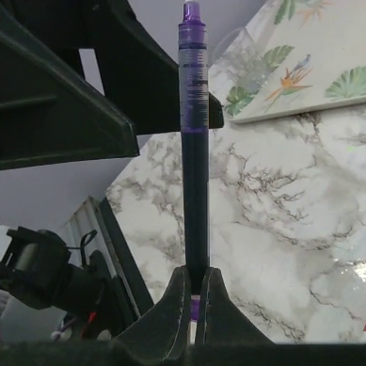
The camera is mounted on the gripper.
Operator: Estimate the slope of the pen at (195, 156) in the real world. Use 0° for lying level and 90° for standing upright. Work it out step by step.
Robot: Ends: upper (192, 0); lower (197, 294)
Axis, lower to upper (right, down, forward): (-0.02, -0.98, -0.21)
Up: (-0.68, -0.54, -0.50)
Result: 40 deg
